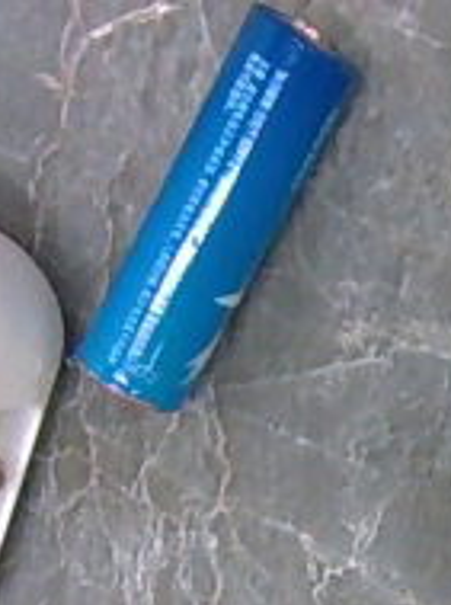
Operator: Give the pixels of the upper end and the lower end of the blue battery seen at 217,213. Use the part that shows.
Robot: 312,29 and 125,394
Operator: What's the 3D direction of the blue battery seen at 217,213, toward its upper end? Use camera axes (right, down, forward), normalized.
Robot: (0.45, -0.84, -0.29)
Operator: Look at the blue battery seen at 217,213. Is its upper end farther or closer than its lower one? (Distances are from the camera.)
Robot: Closer
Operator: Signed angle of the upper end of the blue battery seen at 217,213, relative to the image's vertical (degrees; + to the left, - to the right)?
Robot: -27
